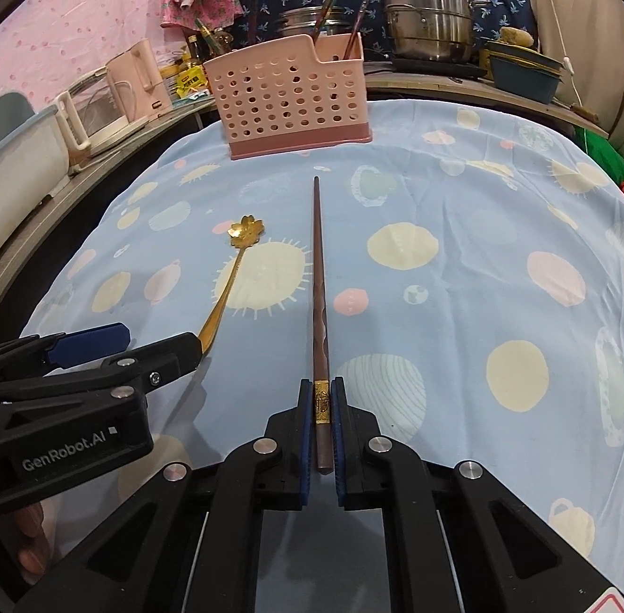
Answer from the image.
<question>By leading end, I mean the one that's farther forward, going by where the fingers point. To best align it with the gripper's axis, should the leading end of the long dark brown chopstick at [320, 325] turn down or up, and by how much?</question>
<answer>turn it down by 34°</answer>
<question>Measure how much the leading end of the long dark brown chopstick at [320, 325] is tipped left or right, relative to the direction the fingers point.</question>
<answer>left by 2°</answer>
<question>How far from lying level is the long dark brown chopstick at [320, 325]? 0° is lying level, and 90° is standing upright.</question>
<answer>4°</answer>
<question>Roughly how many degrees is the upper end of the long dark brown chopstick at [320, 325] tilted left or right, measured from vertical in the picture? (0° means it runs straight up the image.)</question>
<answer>left by 2°</answer>
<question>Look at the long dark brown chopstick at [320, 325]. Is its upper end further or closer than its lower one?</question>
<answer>further</answer>
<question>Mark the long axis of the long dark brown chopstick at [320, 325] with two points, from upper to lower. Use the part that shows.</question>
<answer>[316, 176] and [324, 474]</answer>
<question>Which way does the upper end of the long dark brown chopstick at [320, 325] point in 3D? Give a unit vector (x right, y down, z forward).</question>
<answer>(0.00, -0.73, 0.68)</answer>
